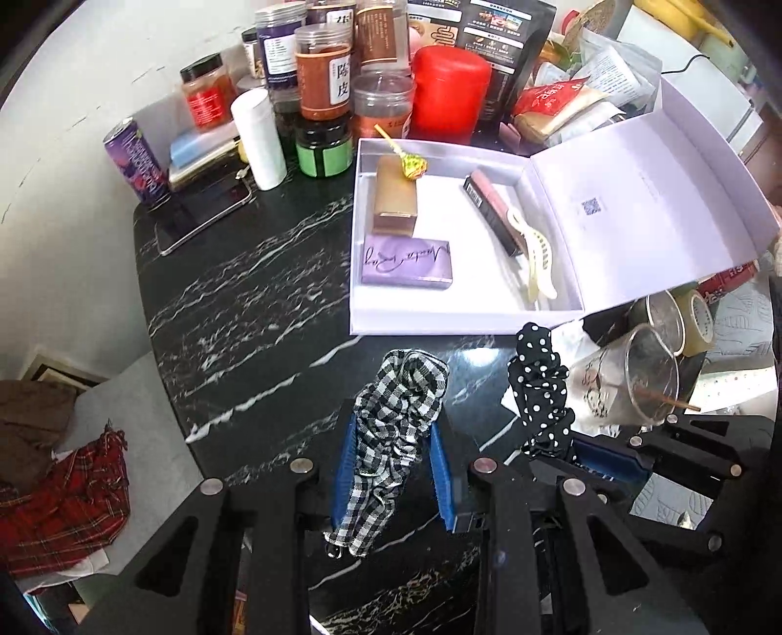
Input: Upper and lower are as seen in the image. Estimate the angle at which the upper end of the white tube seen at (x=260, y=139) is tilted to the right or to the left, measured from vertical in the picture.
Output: To the left by 16°.
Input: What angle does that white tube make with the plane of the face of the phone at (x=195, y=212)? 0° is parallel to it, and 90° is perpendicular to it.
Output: 88°.
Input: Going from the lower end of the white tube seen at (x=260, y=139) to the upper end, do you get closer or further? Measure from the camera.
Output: Closer.
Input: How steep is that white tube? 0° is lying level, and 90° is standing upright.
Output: 90°.
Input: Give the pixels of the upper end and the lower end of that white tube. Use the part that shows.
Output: (x=247, y=91) and (x=275, y=187)
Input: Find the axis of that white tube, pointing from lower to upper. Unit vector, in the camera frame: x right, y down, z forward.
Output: [0.08, -0.35, -0.93]
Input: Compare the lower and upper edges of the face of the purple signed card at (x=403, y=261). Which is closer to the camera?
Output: The lower edge.
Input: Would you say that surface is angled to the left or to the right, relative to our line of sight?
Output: To the right.
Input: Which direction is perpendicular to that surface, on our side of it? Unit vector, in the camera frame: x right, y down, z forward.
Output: [0.10, -0.33, -0.94]
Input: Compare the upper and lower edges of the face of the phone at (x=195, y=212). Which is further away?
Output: The upper edge.
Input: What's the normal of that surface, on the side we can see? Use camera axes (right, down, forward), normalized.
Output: [0.05, -0.37, -0.93]
